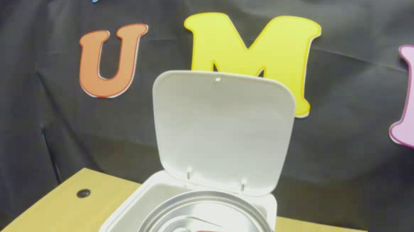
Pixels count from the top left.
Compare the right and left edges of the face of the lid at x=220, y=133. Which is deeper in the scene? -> The left edge
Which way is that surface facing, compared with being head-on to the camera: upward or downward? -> Downward
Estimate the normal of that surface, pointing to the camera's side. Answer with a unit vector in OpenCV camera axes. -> (-0.33, 0.31, -0.89)
